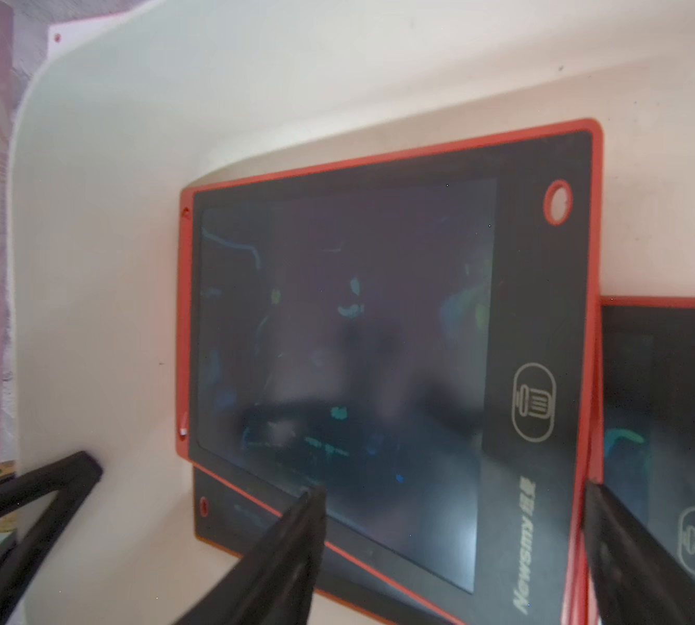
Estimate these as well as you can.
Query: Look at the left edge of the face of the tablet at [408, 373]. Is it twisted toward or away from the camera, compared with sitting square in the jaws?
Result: Away from the camera
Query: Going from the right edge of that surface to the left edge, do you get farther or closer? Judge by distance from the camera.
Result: Farther
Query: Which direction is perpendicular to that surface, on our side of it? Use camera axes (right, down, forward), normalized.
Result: [-0.72, 0.02, -0.70]
